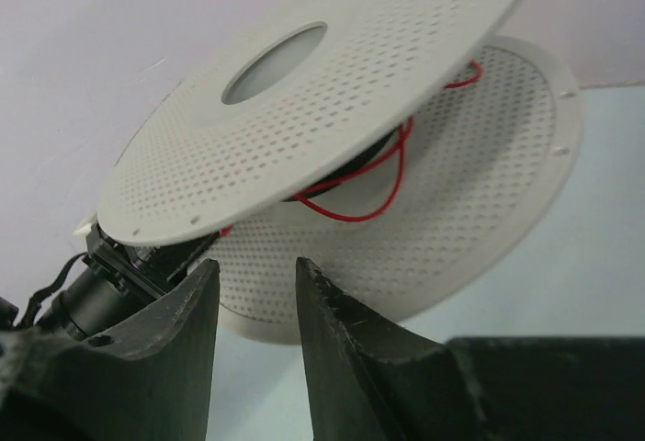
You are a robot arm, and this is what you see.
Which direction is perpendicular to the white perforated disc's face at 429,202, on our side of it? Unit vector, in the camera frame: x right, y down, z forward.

(-0.49, -0.60, -0.63)

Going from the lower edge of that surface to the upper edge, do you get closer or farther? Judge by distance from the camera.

Farther.

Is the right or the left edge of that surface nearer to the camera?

Right.

